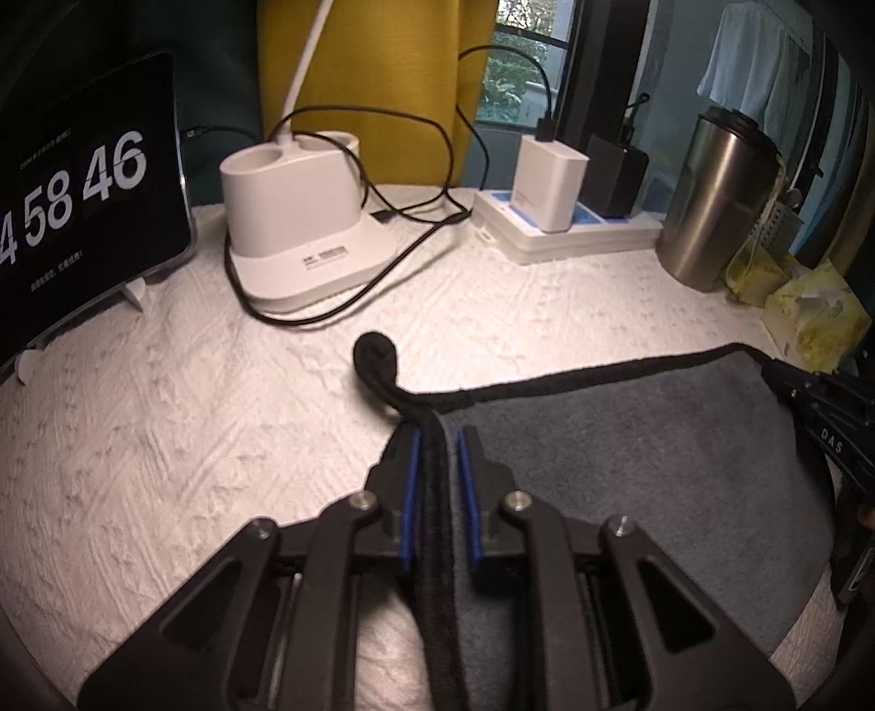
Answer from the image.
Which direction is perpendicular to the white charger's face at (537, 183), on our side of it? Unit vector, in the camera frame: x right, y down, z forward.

(-0.85, 0.36, -0.38)

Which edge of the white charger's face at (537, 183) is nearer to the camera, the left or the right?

The right edge.

